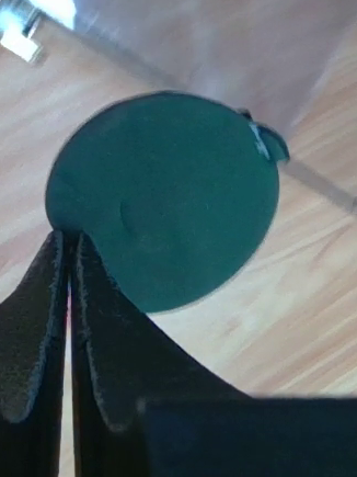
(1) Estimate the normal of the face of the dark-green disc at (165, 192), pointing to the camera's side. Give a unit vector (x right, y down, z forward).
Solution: x=0.22, y=0.20, z=-0.95
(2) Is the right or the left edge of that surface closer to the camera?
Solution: left
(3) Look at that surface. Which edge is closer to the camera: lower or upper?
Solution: upper
